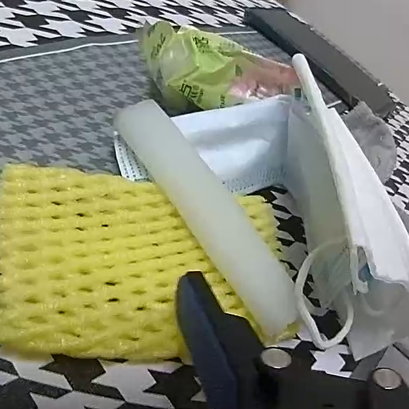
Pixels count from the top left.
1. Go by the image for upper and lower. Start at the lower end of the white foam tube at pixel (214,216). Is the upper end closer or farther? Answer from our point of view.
Farther
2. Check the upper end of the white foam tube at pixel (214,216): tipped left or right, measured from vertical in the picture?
Left
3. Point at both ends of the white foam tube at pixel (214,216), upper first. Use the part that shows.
(129,102) and (293,334)
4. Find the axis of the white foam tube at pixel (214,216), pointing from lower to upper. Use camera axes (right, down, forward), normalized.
[-0.57, -0.77, 0.28]
